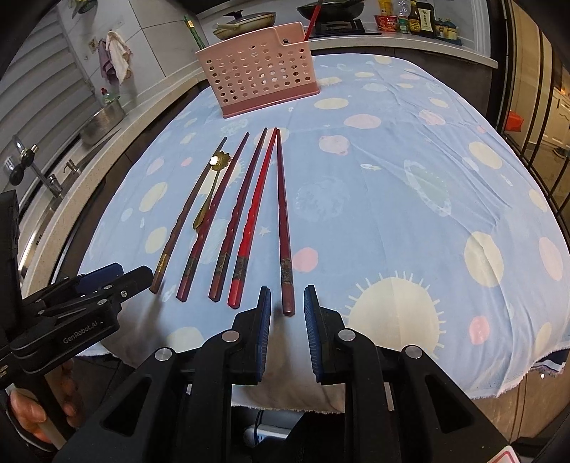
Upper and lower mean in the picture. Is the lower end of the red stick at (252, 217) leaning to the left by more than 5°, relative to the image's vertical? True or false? True
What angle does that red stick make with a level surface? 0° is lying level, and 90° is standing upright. 1°
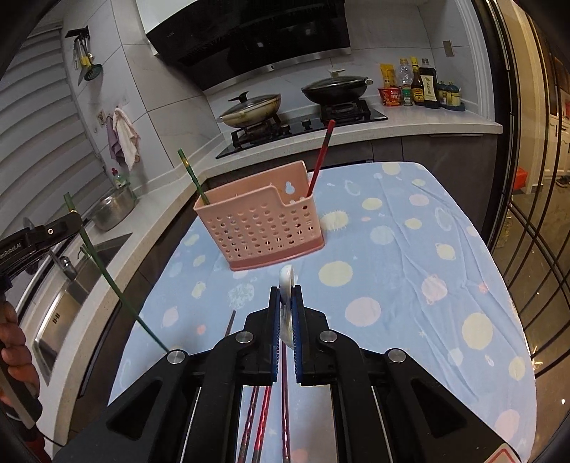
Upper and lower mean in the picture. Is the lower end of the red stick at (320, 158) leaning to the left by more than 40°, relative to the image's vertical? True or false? False
